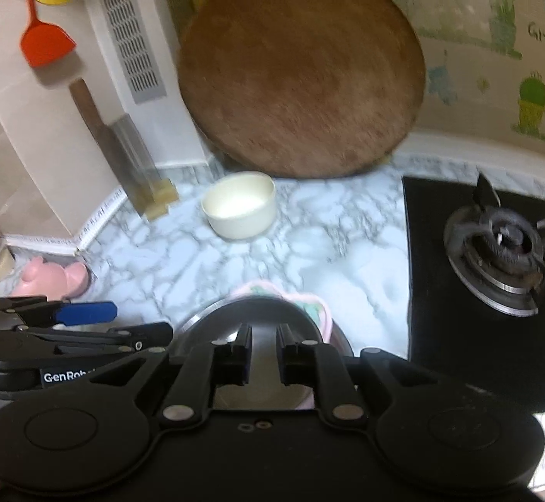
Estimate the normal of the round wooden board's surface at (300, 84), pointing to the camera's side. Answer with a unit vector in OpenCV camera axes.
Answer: [-0.20, 0.76, -0.62]
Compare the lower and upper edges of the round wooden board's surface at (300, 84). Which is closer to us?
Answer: The upper edge
